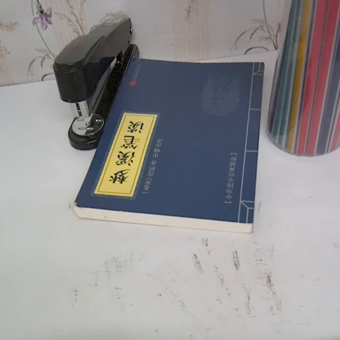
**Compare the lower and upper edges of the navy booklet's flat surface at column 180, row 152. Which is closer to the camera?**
the lower edge

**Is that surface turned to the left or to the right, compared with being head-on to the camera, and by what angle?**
5° to the left

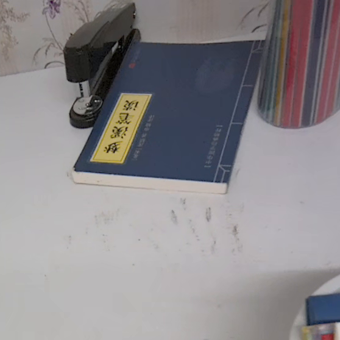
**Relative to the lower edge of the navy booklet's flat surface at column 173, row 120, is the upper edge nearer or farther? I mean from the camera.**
farther

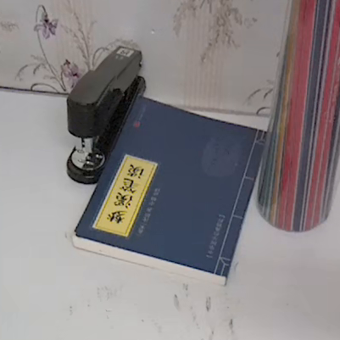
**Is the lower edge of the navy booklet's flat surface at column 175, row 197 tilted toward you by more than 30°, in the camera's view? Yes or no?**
yes

